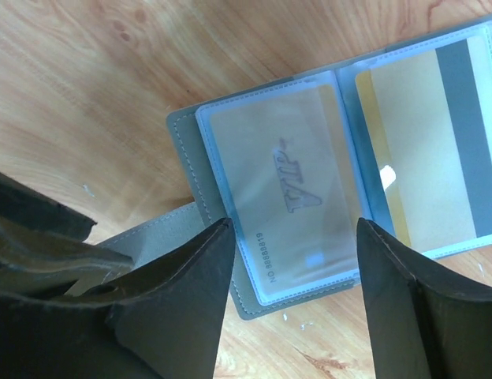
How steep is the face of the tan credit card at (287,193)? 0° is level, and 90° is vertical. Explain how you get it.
Normal (right, down, forward): (-0.09, 0.22, -0.97)
Up: (-0.14, 0.20, -0.97)
Result: 3 deg

